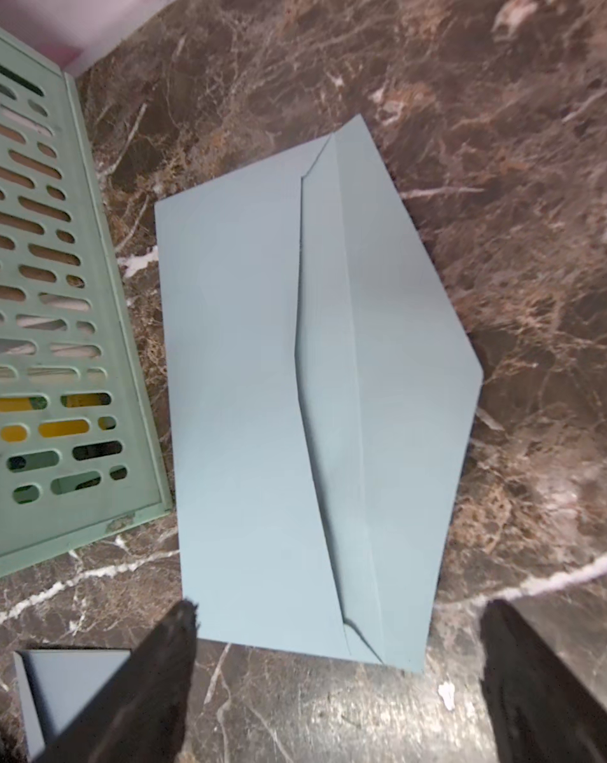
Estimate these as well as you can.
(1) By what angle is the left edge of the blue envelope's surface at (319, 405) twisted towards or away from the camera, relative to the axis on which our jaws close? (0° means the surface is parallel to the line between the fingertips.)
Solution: 24° away
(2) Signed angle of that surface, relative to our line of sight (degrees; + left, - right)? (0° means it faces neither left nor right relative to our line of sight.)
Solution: 27
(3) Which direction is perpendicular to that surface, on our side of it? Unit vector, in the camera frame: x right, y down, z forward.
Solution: [-0.48, -0.01, -0.88]
